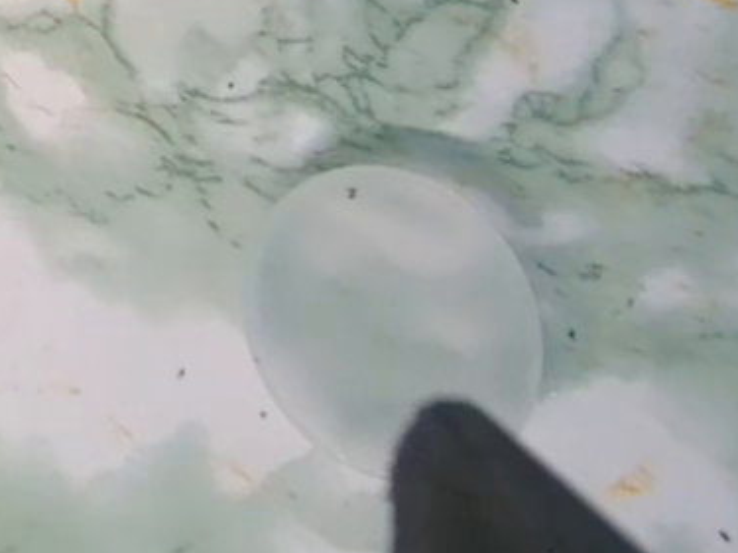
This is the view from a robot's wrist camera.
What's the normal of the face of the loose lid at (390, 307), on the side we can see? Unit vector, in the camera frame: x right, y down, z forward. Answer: x=-0.06, y=-0.04, z=-1.00
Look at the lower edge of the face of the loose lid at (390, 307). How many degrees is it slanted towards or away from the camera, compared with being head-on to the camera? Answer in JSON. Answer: {"direction": "towards", "degrees": 1}
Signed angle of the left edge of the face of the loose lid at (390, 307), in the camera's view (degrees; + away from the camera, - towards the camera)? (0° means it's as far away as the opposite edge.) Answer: 3
